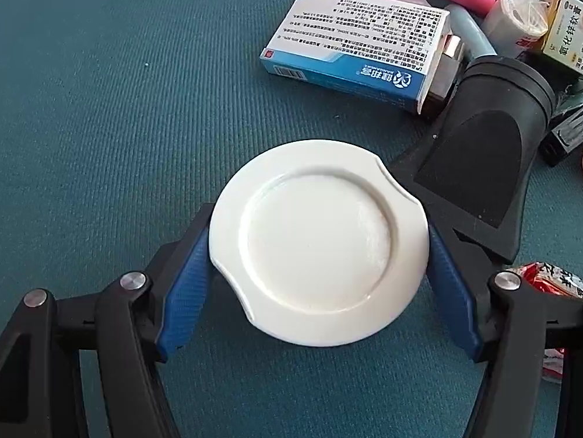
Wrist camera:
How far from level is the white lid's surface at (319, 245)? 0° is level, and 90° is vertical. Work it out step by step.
Normal (right, down, forward): [0.04, -0.35, -0.94]
Up: [0.02, -0.37, -0.93]
Result: 2°
